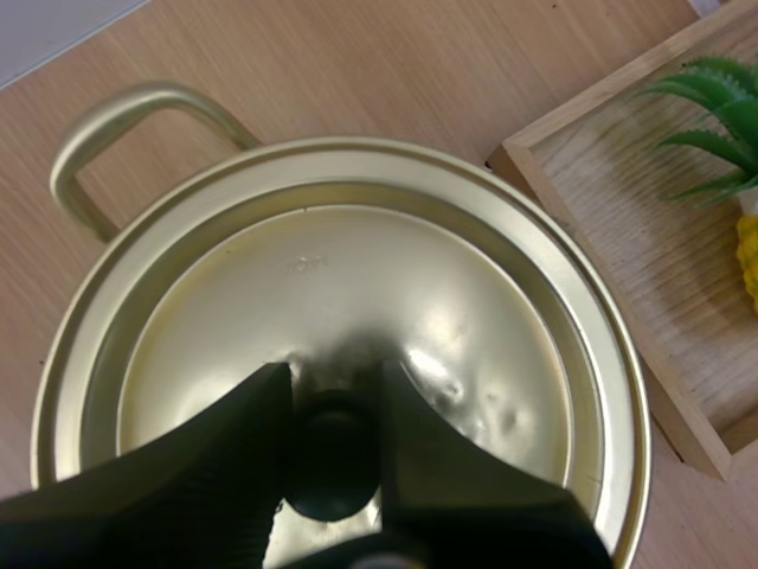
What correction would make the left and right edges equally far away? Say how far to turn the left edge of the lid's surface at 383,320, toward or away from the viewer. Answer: 0°.
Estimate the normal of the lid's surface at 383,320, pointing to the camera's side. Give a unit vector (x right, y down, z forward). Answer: (-0.01, -0.06, -1.00)
